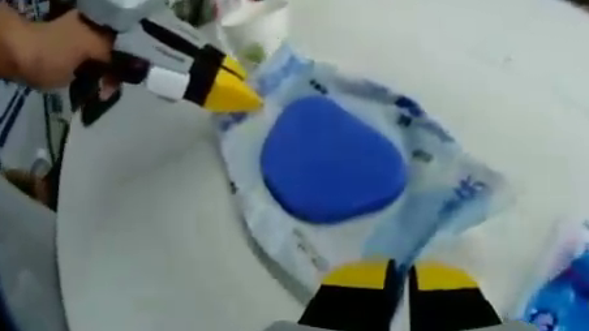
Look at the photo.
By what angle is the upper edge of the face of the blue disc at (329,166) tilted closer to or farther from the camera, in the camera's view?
36 deg farther
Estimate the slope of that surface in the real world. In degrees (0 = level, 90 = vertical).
12 deg
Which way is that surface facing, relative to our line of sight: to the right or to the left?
left
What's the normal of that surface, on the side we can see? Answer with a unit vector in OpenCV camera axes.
[-0.44, -0.56, -0.70]
